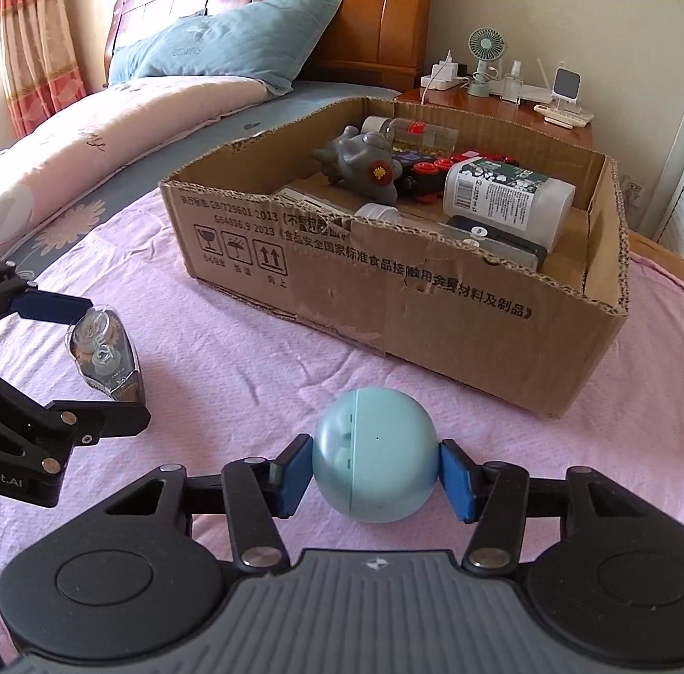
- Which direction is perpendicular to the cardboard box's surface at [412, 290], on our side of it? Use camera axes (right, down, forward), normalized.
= x=-0.50, y=0.65, z=-0.57
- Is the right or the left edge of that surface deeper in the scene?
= the left edge
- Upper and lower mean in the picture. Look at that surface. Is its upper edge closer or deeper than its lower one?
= closer
